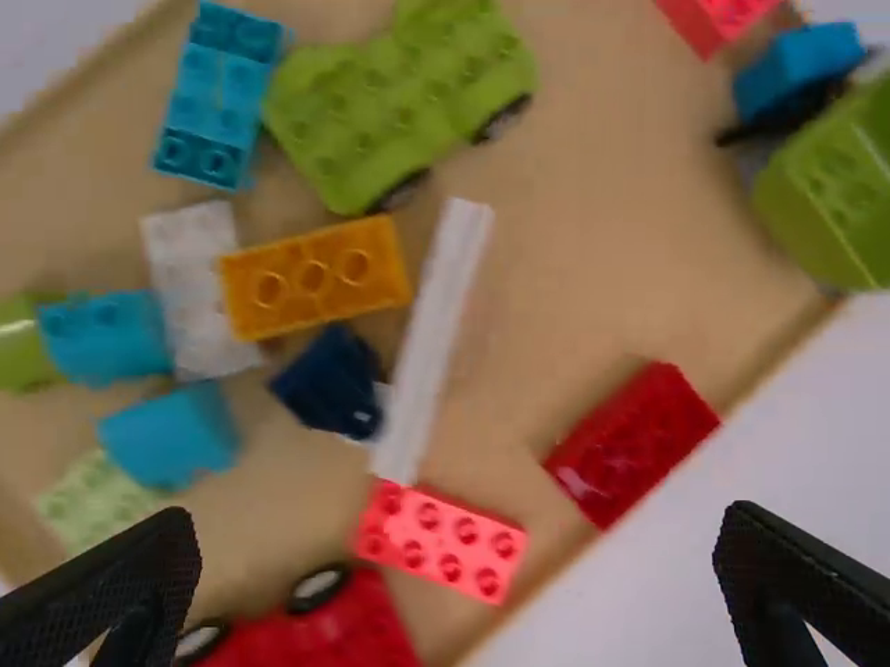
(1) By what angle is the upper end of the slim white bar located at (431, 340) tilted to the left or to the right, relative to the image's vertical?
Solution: 15 degrees right
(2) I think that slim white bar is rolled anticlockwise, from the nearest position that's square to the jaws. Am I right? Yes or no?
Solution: No
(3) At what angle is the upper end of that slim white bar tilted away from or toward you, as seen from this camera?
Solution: 3 degrees toward
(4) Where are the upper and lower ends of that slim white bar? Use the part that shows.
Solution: (469, 200) and (392, 481)
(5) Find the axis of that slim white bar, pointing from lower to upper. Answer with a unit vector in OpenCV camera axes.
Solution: [0.26, -0.96, -0.03]
